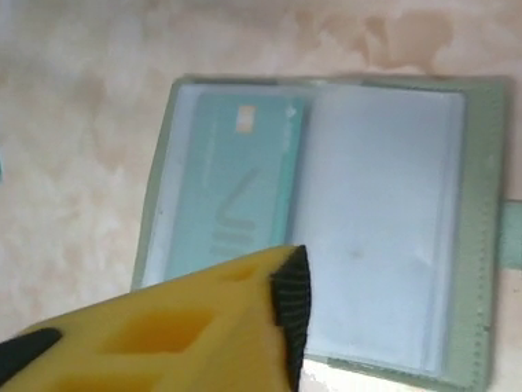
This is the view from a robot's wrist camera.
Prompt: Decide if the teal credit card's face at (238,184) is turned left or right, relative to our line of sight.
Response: left

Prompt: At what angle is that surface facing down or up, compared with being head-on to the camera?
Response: 4 degrees up

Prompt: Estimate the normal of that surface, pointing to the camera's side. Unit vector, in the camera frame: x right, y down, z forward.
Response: x=-0.63, y=-0.03, z=-0.77

